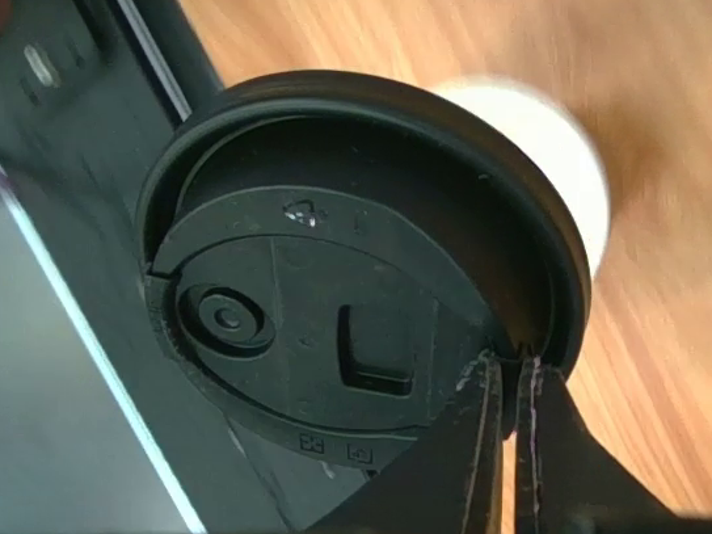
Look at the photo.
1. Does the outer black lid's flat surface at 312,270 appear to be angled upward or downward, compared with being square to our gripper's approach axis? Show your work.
Normal (right, down, forward): [-0.32, 0.59, -0.74]
Fingers: [0.11, -0.76, 0.64]
Result: Up.
